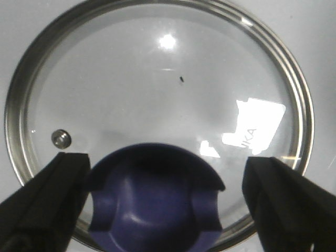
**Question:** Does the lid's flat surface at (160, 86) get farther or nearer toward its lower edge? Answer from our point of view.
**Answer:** farther

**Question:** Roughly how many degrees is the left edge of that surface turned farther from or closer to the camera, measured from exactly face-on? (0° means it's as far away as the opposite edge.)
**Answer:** 2 deg farther from the camera

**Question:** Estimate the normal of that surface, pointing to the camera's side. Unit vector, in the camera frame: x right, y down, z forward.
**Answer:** [-0.01, 0.40, -0.92]

